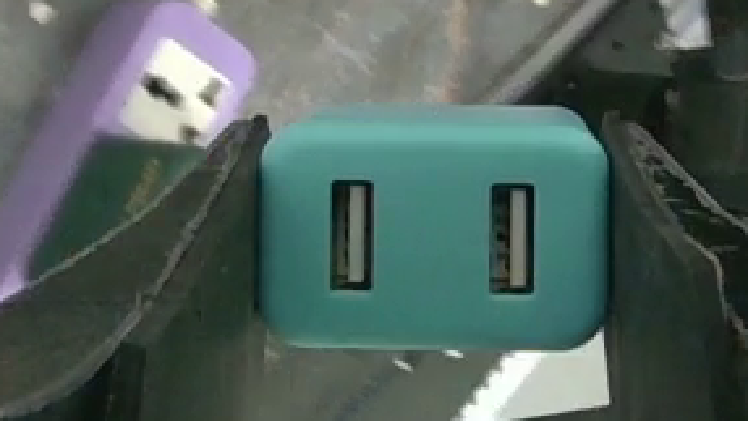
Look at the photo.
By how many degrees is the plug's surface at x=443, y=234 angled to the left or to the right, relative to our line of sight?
3 degrees to the left
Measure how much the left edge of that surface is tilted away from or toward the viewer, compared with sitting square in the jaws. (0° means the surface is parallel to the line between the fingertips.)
2 degrees away from the viewer
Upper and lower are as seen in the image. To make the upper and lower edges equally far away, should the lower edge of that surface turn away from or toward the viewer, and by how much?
Turn it 5 degrees toward the viewer
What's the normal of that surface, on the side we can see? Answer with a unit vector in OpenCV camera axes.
(-0.11, 0.07, -0.99)
